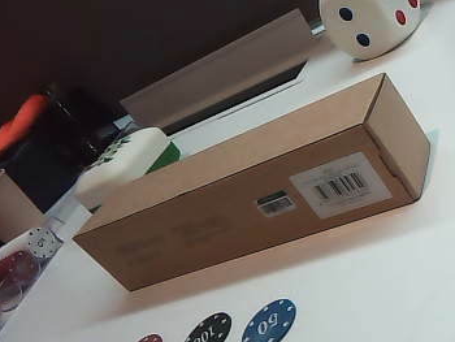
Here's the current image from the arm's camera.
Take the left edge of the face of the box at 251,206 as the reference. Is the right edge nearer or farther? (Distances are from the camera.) nearer
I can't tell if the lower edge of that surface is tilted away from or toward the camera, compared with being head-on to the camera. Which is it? away from the camera
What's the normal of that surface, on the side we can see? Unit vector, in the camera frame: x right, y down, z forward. x=-0.42, y=0.59, z=-0.69
